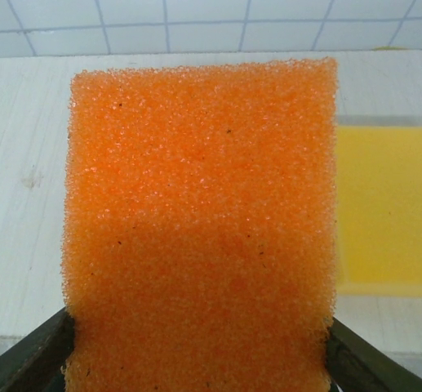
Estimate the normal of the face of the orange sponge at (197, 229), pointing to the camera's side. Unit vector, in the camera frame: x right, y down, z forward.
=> [-0.09, -0.12, -0.99]
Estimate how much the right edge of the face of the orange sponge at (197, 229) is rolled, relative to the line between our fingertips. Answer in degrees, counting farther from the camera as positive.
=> -9
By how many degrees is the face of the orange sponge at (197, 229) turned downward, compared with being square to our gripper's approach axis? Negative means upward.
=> -33
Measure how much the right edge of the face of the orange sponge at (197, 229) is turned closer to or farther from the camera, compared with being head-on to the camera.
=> 7° closer to the camera
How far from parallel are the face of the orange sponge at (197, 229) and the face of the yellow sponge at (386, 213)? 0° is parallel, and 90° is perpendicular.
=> 15°
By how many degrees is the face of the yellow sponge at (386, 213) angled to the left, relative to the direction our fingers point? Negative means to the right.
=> 1
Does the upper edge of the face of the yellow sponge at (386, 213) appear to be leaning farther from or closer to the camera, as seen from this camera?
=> farther from the camera
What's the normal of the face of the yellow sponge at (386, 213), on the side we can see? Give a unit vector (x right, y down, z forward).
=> [0.04, -0.34, -0.94]
